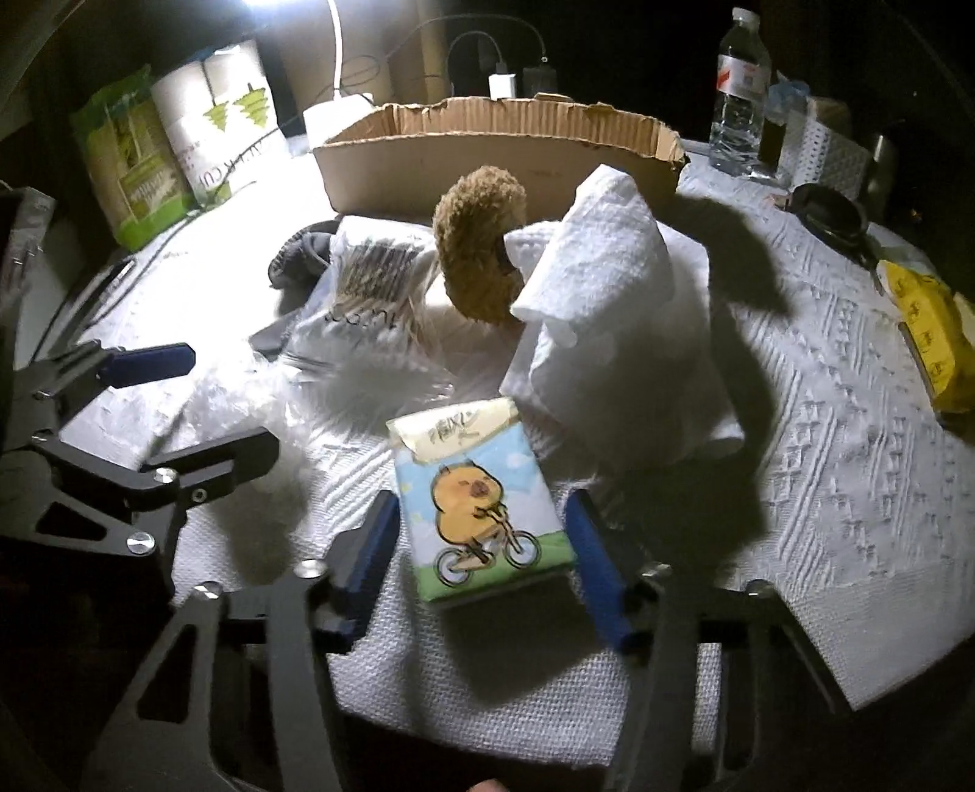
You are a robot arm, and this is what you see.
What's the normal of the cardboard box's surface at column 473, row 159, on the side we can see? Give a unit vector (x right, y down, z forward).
[-0.29, 0.87, -0.39]
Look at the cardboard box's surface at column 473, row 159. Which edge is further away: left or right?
The left edge
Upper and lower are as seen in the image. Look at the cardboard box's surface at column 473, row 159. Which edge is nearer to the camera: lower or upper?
The upper edge
